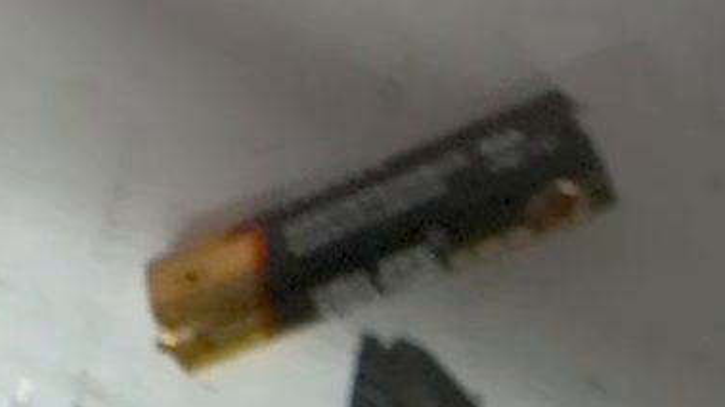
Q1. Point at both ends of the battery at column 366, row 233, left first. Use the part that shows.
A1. column 152, row 322 and column 592, row 140

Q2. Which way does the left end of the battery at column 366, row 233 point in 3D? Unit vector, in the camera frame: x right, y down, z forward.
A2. x=-0.91, y=0.40, z=0.13

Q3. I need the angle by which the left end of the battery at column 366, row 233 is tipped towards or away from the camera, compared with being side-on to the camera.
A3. Away from the camera by 8°

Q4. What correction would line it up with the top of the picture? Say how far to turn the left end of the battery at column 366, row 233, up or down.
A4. Turn it up by 22°

